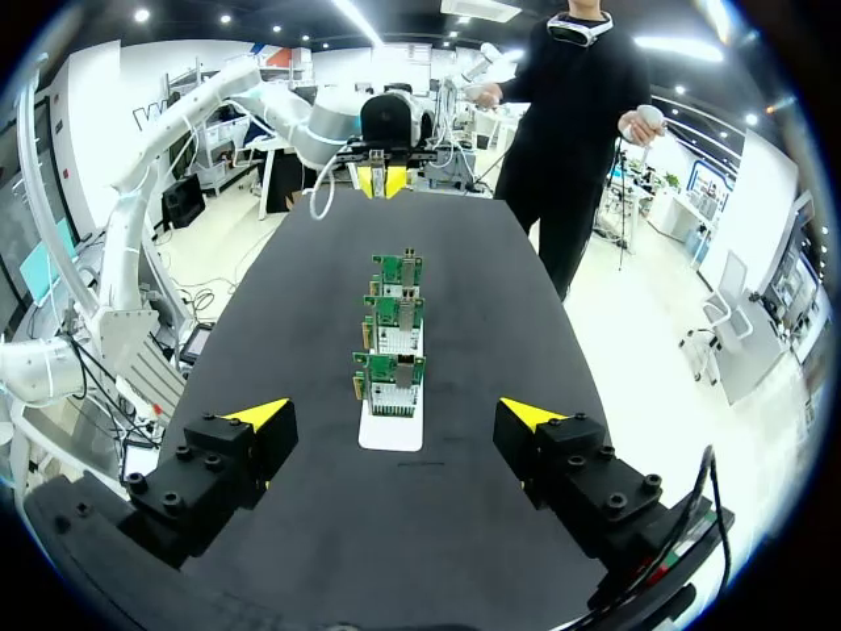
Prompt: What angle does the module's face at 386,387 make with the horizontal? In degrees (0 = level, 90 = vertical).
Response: 87°.

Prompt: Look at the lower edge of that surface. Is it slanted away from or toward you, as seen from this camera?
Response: Away.

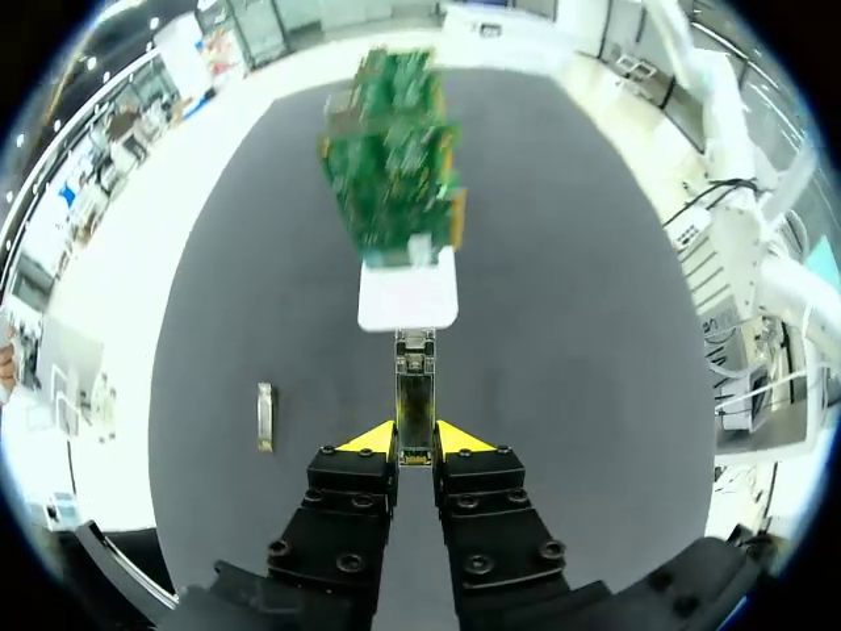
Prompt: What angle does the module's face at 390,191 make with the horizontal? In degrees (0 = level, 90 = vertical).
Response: 88°.

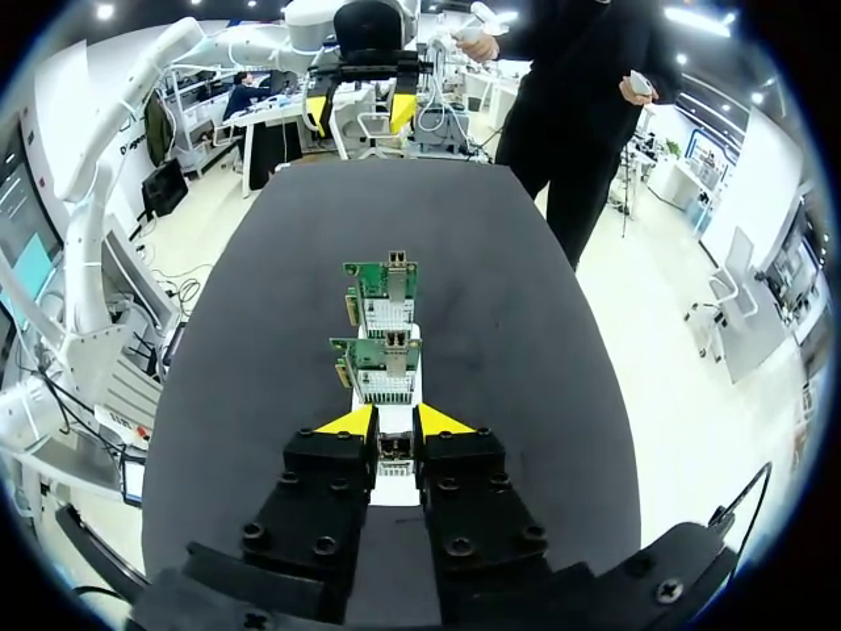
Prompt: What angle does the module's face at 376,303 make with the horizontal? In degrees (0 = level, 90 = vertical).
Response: 87°.

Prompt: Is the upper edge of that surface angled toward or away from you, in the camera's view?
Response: Toward.

